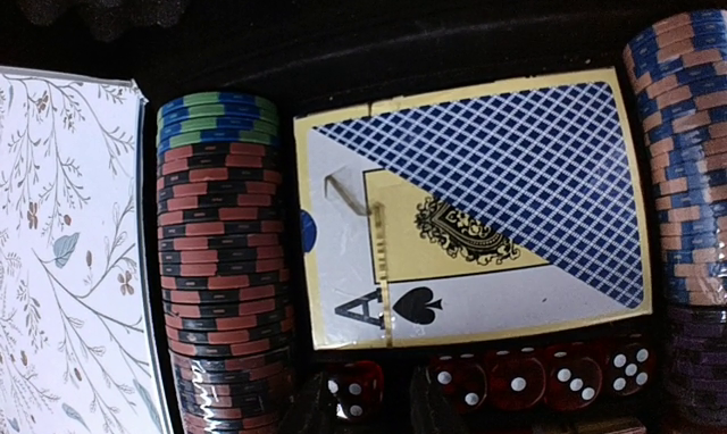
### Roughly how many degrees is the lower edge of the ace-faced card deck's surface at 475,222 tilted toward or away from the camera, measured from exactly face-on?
1° toward

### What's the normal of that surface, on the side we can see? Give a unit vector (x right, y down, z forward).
x=-0.27, y=-0.04, z=-0.96

